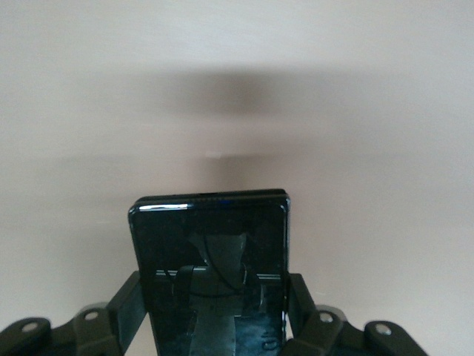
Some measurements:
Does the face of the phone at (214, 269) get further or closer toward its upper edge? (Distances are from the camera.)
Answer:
closer
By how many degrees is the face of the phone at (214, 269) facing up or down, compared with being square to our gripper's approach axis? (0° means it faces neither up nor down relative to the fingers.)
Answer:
11° down
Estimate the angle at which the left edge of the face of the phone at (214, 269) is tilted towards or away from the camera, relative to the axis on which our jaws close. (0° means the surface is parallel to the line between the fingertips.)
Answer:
1° away from the camera
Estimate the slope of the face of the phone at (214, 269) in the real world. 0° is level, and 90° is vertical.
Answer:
4°
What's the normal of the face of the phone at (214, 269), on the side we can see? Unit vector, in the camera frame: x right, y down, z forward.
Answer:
(-0.01, 0.31, -0.95)
